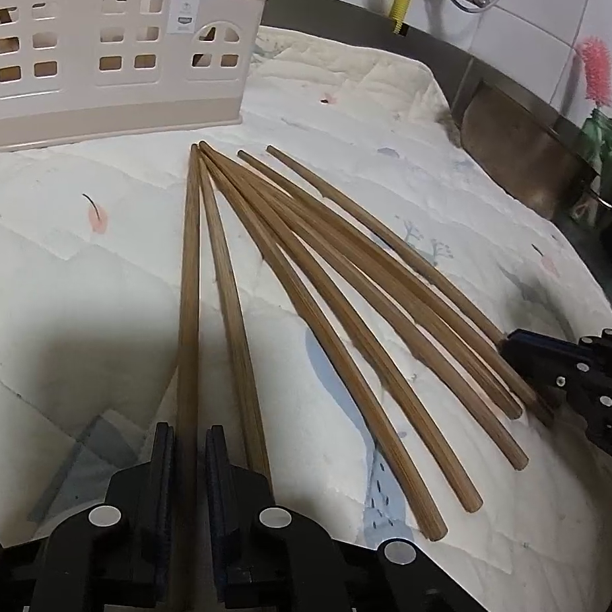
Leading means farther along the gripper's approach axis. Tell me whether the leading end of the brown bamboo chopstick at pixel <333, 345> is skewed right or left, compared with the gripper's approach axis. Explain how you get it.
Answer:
Ends: upper <205, 162>; lower <437, 539>
Axis, lower to upper (right, down, forward): x=-0.48, y=-0.74, z=0.48
Fingers: x=-0.29, y=-0.19, z=0.94
Result: left
